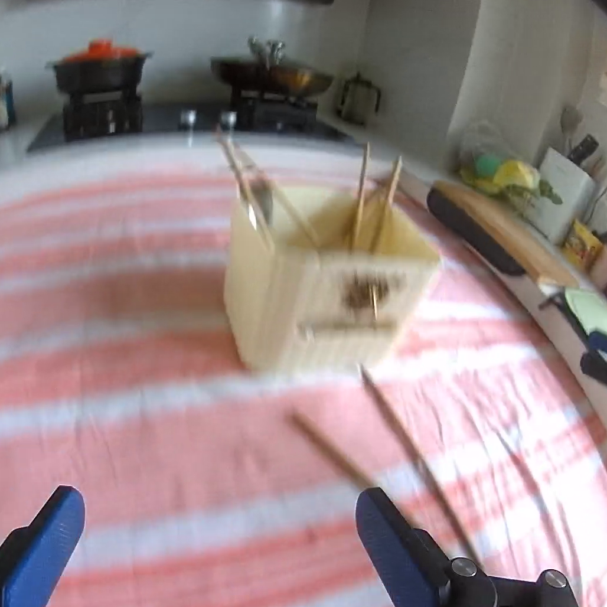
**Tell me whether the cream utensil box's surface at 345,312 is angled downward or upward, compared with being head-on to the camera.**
Downward.

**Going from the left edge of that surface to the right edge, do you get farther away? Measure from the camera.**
Yes.

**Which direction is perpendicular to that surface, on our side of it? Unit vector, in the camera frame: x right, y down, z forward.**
x=0.31, y=0.65, z=-0.69

